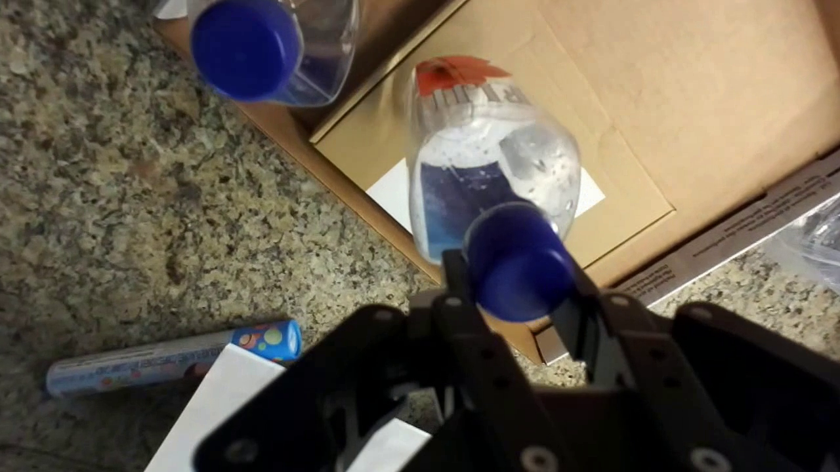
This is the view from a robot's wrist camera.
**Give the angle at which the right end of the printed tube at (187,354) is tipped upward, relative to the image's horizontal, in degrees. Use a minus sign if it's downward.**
13

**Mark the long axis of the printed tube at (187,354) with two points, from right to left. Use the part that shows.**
(300,329) and (46,385)

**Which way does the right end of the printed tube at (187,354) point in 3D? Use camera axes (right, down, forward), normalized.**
x=0.98, y=-0.22, z=-0.02

